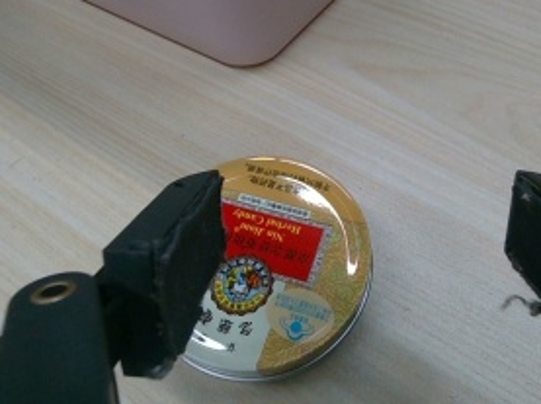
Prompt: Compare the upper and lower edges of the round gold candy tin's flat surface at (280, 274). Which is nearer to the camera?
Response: Lower

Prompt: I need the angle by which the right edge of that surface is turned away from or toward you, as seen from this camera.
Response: 6° toward

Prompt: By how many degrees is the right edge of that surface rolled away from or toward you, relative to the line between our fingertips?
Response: 0°

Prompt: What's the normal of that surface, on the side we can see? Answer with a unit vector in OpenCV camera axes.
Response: [-0.11, -0.46, -0.88]

